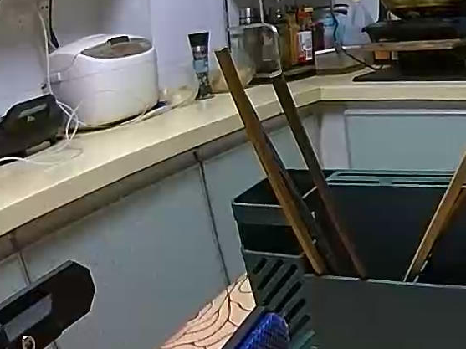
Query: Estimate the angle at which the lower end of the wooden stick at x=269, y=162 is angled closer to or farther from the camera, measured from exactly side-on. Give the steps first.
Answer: Ends: lower x=324, y=273; upper x=221, y=47
Axis, upper to lower (right, down, forward): (0.42, 0.79, 0.45)
Result: 29° farther from the camera
